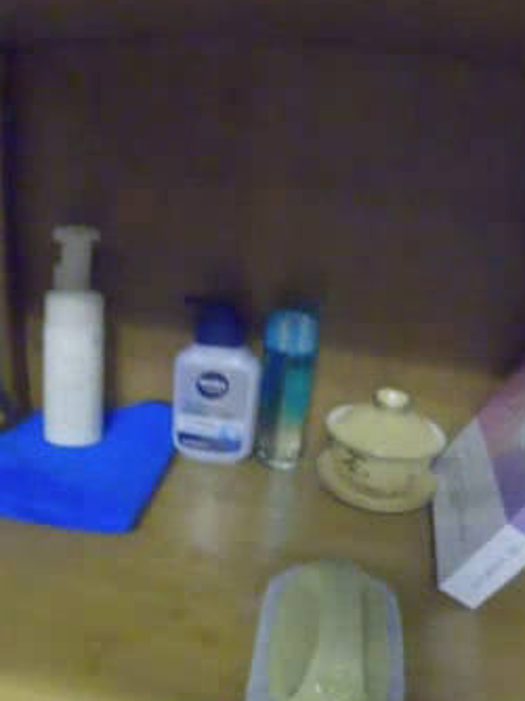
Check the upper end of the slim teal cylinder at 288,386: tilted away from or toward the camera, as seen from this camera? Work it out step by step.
Ends: upper 292,304; lower 282,469
Axis, lower to upper (right, down, forward): (0.03, -0.91, -0.42)
Result: Toward.
